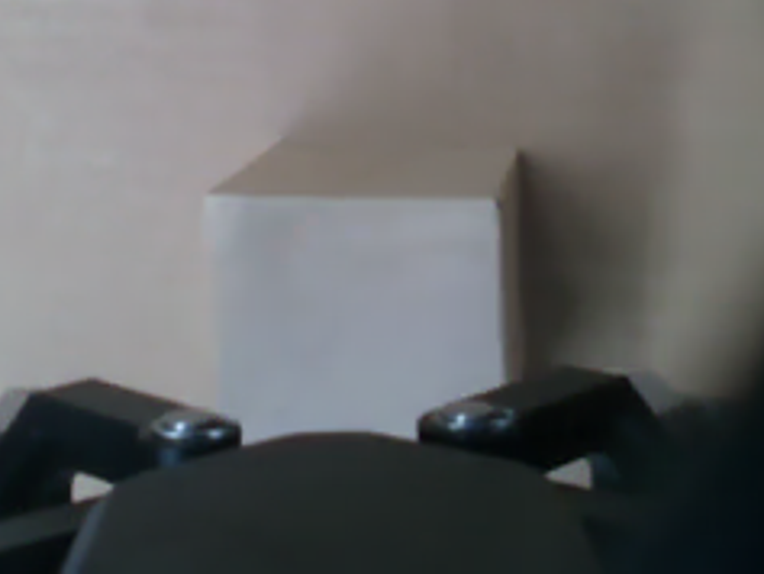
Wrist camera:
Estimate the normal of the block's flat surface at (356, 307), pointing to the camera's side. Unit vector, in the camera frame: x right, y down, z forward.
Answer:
(-0.14, 0.27, -0.95)
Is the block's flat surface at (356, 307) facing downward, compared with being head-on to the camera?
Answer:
Yes.
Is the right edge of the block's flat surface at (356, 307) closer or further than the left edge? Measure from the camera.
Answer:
Closer.
